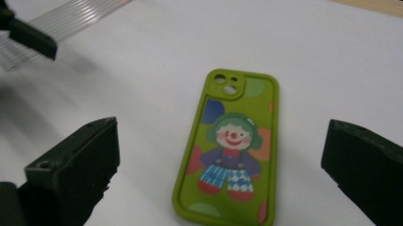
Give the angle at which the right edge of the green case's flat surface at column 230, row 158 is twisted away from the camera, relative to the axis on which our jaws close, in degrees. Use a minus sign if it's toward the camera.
-4
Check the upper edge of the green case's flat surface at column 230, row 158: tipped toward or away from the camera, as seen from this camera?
away
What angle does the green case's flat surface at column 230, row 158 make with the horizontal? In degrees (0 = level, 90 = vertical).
1°
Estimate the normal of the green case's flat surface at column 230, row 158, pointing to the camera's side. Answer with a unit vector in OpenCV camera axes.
x=-0.06, y=-0.56, z=-0.83
